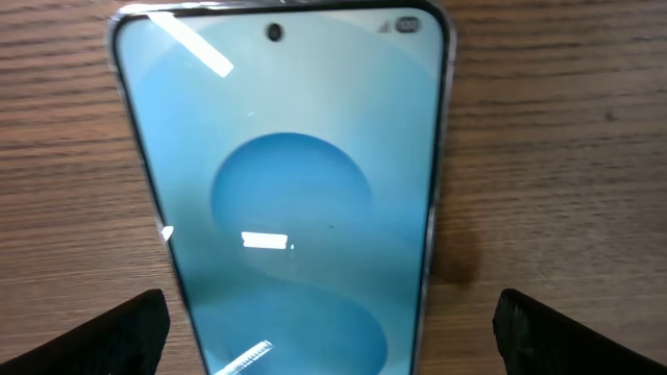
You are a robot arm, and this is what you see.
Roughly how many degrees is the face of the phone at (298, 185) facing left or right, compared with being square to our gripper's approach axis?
Right by 1 degree
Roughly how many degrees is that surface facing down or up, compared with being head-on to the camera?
Down by 24 degrees
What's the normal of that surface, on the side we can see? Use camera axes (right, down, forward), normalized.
[0.01, 0.42, -0.91]
